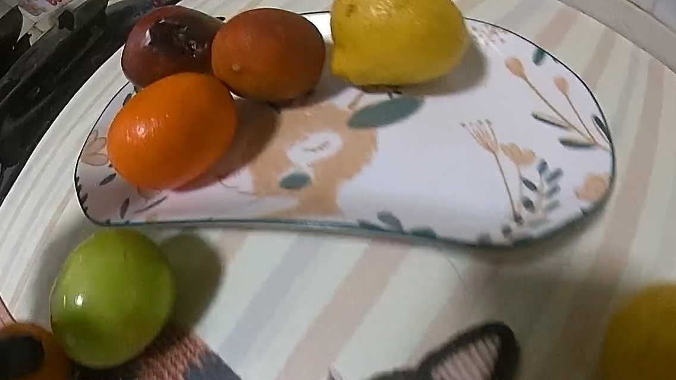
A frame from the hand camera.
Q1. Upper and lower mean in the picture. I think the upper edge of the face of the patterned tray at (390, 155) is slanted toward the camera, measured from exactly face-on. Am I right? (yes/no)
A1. No.

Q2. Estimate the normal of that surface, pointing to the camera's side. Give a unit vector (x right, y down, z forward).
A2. x=-0.19, y=-0.58, z=-0.79

